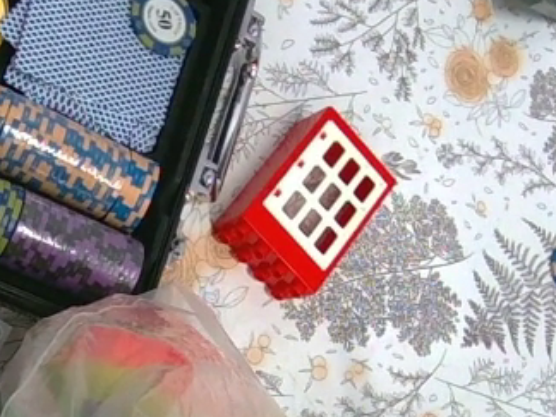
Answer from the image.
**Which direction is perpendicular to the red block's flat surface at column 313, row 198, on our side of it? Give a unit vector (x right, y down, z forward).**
x=0.58, y=-0.21, z=-0.79

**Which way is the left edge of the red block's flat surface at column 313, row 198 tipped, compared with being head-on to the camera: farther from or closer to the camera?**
closer

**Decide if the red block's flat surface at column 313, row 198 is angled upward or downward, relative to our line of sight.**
up

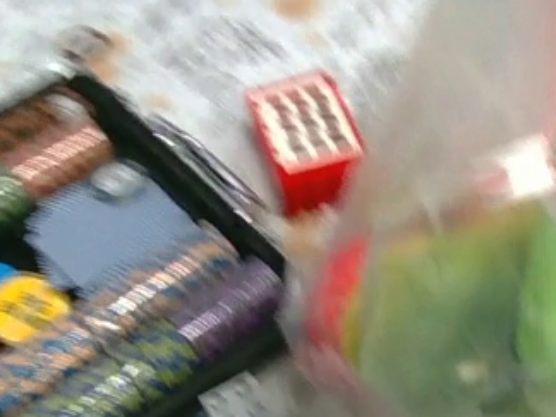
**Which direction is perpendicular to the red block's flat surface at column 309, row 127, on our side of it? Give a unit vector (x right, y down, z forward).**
x=-0.10, y=-0.69, z=-0.72

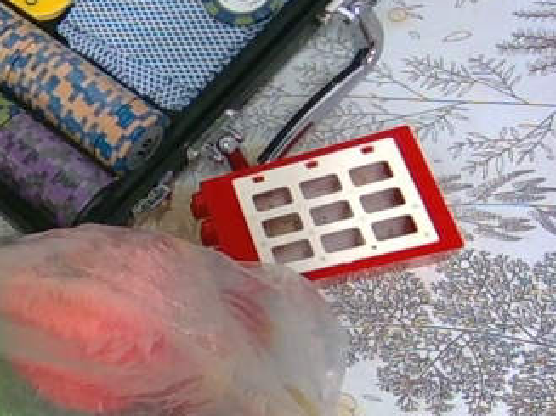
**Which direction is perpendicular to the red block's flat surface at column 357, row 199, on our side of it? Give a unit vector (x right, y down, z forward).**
x=0.13, y=-0.28, z=-0.95

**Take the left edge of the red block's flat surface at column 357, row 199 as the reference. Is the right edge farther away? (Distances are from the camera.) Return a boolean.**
true

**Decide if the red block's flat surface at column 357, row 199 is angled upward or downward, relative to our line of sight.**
up

